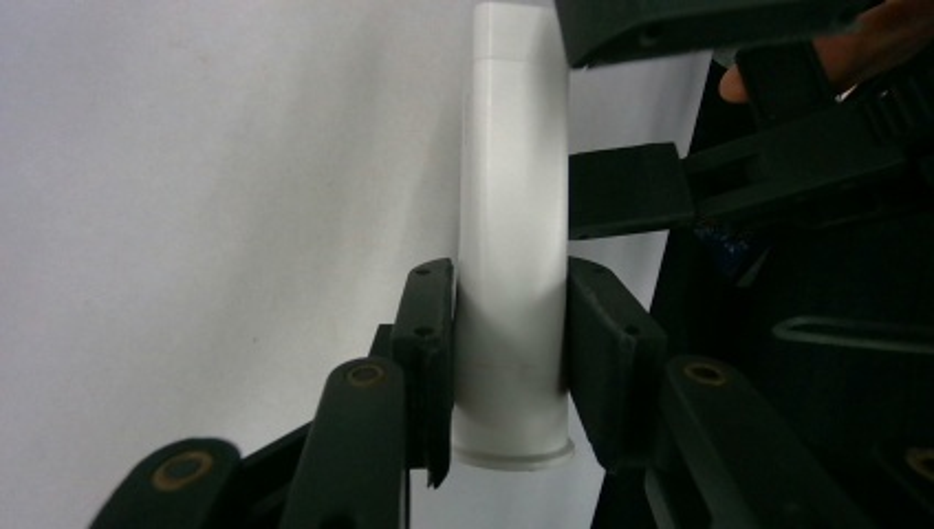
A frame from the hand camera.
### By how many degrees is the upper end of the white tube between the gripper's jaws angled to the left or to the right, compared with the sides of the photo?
1° right

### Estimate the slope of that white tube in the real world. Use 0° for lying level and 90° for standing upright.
1°

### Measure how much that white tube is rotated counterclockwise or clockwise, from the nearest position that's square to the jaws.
2° CW

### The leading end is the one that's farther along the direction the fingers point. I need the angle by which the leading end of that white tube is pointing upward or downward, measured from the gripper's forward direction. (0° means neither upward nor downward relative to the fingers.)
70° up

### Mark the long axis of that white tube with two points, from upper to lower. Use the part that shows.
column 520, row 4 and column 509, row 469

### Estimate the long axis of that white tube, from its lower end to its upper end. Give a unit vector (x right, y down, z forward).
(0.03, -1.00, 0.04)

